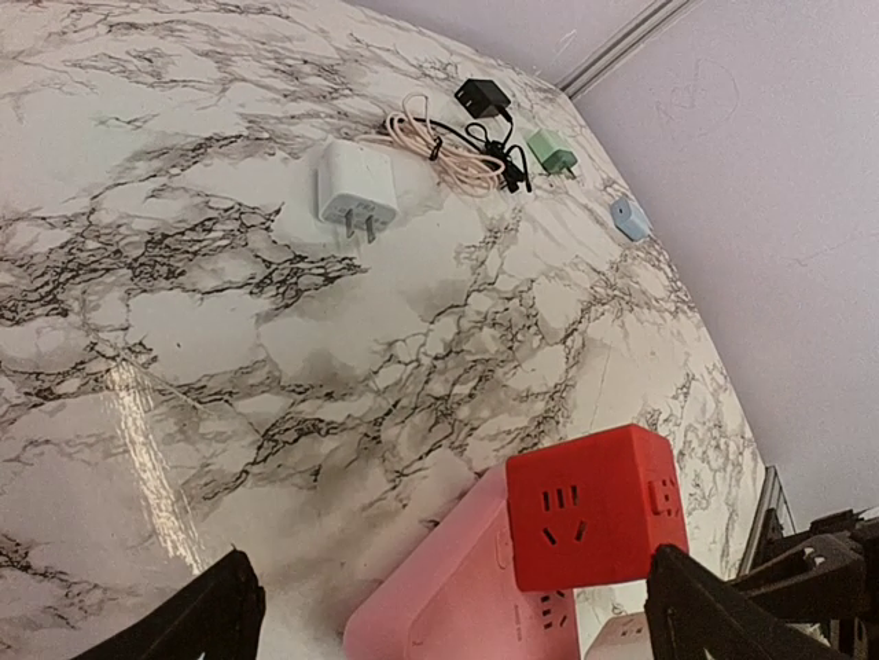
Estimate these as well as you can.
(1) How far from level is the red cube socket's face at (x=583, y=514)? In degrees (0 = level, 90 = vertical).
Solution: 77 degrees.
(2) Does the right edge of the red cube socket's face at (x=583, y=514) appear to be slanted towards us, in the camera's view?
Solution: Yes.
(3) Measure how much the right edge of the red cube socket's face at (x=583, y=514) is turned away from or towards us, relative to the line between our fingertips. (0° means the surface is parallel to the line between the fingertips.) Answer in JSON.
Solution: {"direction": "towards", "degrees": 38}
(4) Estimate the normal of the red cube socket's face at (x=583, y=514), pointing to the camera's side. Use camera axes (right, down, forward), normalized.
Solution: (-0.65, -0.32, -0.69)
